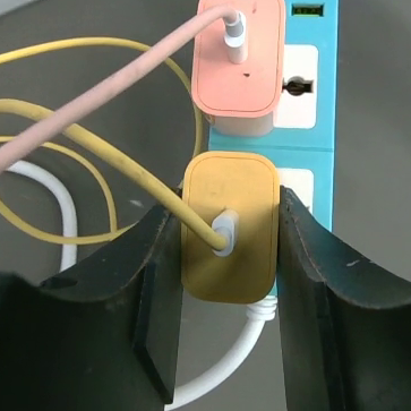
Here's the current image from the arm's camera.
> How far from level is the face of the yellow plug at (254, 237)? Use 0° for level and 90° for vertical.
24 degrees.
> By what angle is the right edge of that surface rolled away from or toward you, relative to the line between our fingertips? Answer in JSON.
{"direction": "none", "degrees": 0}
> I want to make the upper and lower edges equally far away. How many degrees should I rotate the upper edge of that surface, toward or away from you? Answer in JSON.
{"turn": "away", "degrees": 9}
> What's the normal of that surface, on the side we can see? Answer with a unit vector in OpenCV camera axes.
[-0.07, 0.09, -0.99]
